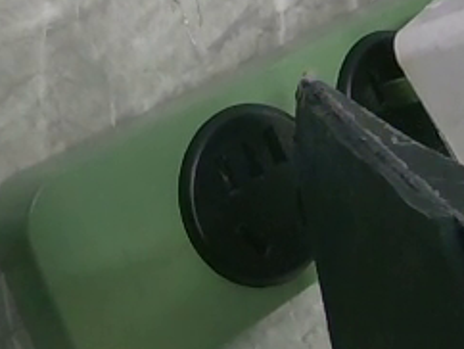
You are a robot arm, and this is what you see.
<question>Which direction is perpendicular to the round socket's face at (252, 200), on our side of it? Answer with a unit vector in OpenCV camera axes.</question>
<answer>(0.57, -0.06, -0.82)</answer>
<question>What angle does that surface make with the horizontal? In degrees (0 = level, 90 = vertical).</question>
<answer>2 deg</answer>
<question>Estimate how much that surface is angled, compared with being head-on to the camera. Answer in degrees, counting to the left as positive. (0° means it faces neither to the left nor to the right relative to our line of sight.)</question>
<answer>-36</answer>
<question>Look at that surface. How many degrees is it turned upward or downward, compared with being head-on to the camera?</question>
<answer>2 deg up</answer>
